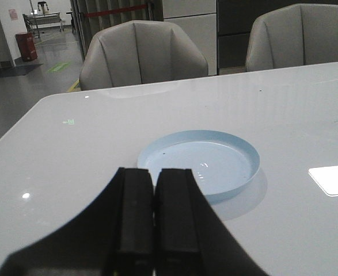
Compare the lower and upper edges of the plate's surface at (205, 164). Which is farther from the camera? The upper edge
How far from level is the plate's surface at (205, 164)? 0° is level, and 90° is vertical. 0 deg
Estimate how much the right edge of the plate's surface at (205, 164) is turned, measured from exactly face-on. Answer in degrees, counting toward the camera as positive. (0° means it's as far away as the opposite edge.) 3
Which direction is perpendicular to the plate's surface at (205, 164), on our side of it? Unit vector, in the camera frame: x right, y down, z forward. [-0.09, -0.88, -0.46]
